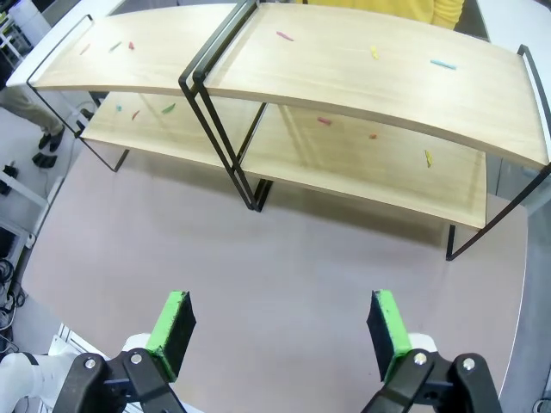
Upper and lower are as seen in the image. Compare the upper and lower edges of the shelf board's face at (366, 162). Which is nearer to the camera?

Lower.

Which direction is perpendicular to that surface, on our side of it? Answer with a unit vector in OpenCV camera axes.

x=-0.15, y=-0.42, z=-0.90

